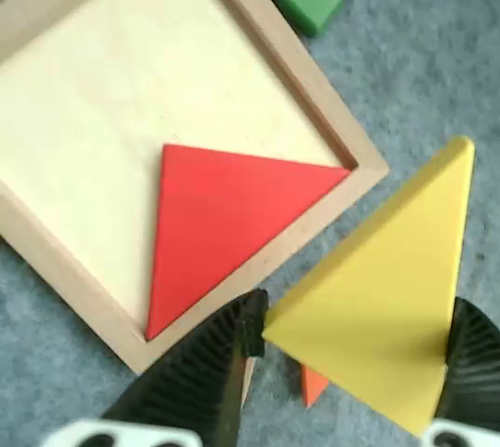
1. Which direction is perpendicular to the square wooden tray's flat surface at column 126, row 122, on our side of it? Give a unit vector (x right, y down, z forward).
(0.08, 0.06, -1.00)
